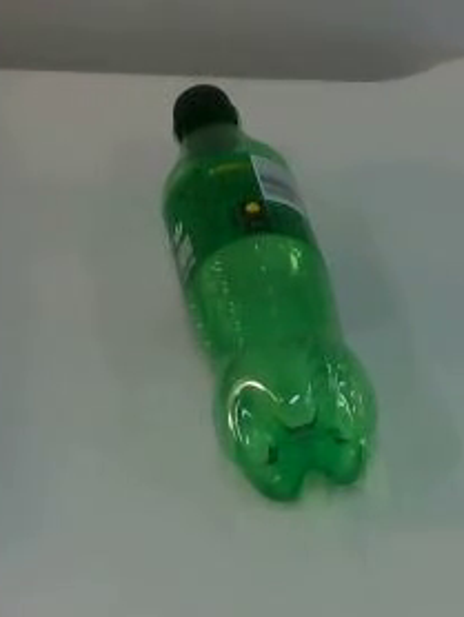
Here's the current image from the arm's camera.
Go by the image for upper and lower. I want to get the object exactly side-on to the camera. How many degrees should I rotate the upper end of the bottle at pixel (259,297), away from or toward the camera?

turn it 46° toward the camera

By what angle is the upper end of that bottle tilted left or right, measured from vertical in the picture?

18° left

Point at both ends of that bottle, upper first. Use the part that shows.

(192,88) and (322,491)

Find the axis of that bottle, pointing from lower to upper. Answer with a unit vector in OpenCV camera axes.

[-0.21, -0.68, 0.71]

